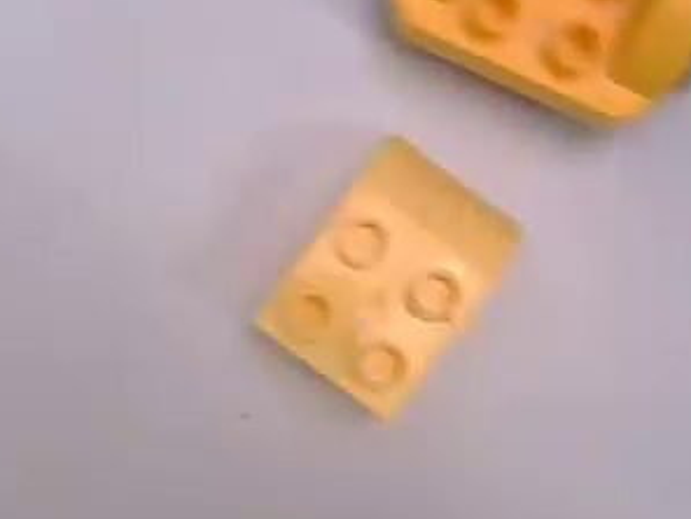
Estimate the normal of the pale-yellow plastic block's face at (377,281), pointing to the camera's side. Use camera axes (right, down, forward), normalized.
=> [0.05, -0.10, -0.99]
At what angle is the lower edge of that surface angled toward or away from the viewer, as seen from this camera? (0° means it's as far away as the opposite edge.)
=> toward by 4°
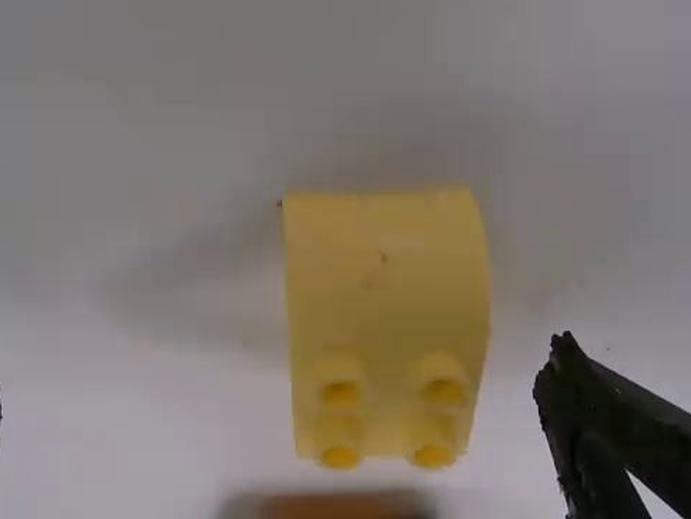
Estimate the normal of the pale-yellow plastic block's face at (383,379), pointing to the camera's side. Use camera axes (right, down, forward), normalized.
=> [0.08, 0.55, -0.83]
